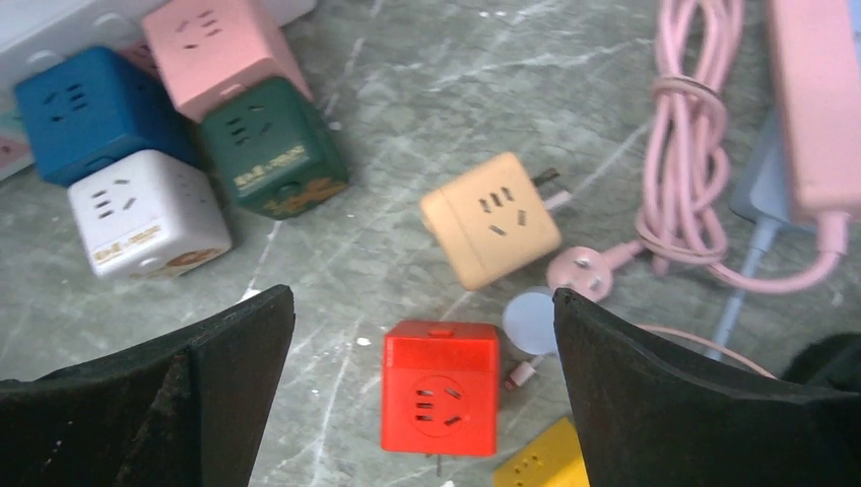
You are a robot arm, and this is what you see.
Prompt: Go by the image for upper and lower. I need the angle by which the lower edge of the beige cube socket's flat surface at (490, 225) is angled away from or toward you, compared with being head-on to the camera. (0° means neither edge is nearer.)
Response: toward by 5°

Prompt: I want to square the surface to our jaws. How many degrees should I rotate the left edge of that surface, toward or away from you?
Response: turn it toward me by 4°

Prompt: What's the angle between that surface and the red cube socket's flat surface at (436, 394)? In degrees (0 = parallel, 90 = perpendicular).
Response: 1°

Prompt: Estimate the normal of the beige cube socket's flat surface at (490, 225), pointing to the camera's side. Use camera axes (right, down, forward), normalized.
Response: x=-0.10, y=-0.05, z=-0.99

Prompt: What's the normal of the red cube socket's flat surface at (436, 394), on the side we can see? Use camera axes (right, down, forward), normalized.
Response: x=-0.09, y=-0.03, z=-1.00

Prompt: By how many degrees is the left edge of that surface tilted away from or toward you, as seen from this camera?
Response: away by 5°

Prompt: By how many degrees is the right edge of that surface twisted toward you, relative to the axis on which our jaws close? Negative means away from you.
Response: 4

